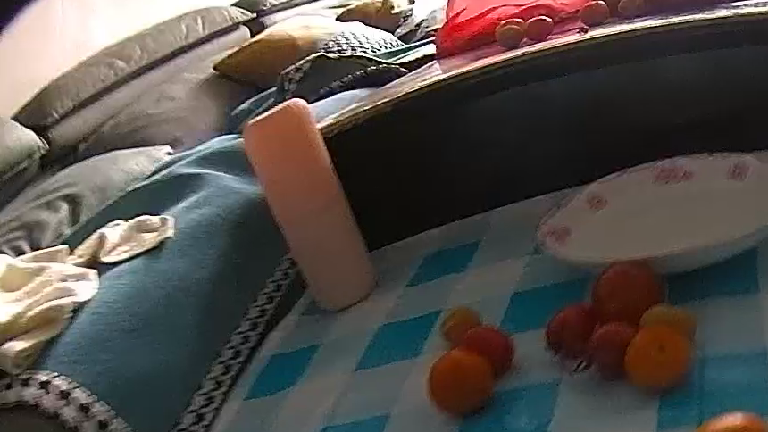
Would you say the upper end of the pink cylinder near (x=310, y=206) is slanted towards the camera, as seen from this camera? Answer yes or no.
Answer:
yes
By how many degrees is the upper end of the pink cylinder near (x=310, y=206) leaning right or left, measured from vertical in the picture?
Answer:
left by 22 deg
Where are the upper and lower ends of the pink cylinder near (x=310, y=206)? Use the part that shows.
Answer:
(x=273, y=107) and (x=353, y=305)
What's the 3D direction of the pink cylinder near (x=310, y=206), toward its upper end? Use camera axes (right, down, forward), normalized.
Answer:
(-0.37, -0.89, -0.26)
